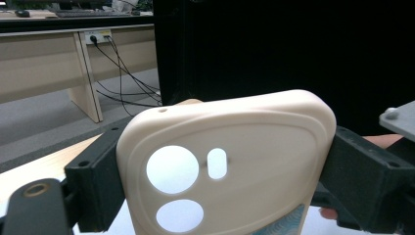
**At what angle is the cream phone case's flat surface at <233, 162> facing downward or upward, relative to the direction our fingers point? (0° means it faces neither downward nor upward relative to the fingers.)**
Downward by 4 deg

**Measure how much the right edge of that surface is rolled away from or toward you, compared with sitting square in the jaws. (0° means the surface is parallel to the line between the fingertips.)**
Away from me by 7 deg

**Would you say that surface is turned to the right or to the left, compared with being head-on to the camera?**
To the right

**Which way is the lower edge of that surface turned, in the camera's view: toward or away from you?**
Away from me

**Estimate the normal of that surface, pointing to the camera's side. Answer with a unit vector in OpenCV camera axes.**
[0.13, 0.37, -0.92]

